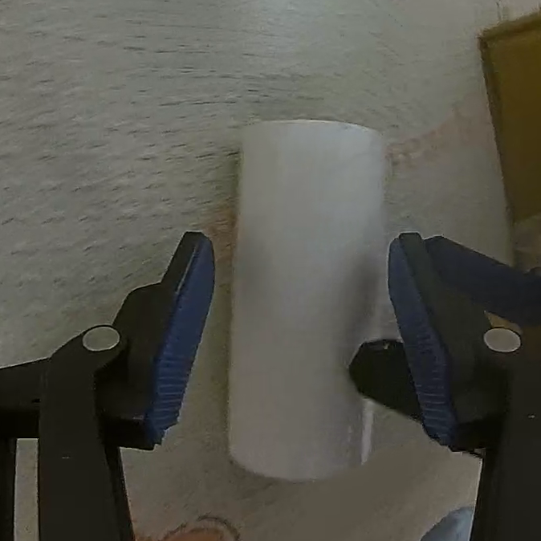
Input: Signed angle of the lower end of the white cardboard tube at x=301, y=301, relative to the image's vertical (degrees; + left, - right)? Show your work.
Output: Ends: lower x=284, y=480; upper x=317, y=120
Result: 5
